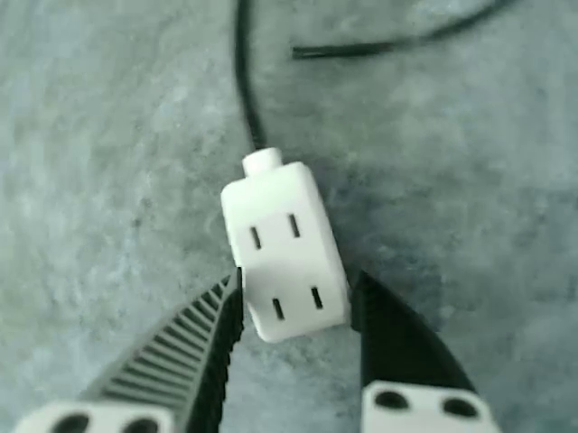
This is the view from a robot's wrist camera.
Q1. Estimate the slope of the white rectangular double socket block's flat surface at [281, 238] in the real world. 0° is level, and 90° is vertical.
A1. 9 deg

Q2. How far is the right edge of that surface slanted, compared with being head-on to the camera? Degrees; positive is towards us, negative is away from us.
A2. 15

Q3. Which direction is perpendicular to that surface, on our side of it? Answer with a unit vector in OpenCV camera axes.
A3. (-0.25, -0.12, -0.96)

